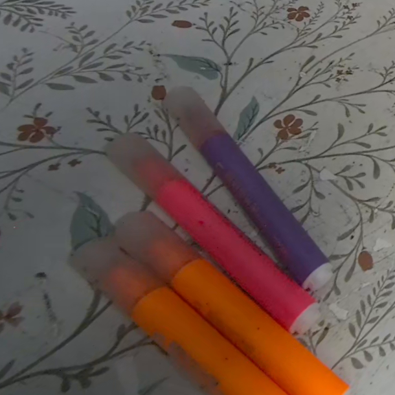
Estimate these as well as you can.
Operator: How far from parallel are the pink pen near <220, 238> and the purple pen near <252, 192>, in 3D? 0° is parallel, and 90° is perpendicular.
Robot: 8°
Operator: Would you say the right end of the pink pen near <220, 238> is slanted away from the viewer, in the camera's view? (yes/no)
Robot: no
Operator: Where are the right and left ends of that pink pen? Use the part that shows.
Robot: <312, 325> and <115, 138>
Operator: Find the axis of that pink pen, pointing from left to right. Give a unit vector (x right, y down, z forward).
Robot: [0.58, 0.66, -0.47]
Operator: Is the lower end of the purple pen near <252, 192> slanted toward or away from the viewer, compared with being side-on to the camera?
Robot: toward
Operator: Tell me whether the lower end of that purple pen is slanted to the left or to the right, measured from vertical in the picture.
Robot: right
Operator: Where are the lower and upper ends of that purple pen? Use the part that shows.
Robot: <324, 287> and <173, 88>
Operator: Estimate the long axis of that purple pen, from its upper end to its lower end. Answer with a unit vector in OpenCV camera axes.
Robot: [0.47, 0.74, -0.48]
